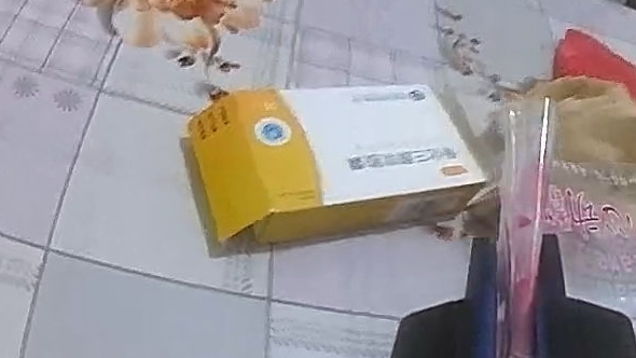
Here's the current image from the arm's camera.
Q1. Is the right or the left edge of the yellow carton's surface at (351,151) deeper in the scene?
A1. the right edge

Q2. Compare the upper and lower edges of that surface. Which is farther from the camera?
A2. the upper edge

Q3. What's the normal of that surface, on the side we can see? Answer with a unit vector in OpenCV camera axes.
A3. [0.26, -0.59, -0.76]

